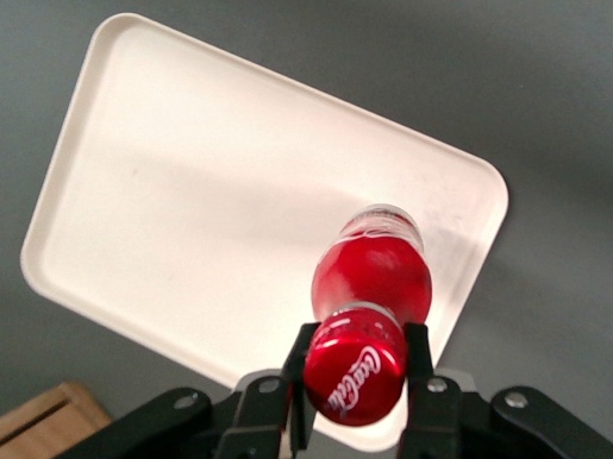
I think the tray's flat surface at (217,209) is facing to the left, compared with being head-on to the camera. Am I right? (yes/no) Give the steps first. Normal (right, down, forward): x=-0.28, y=0.14, z=-0.95
Result: yes
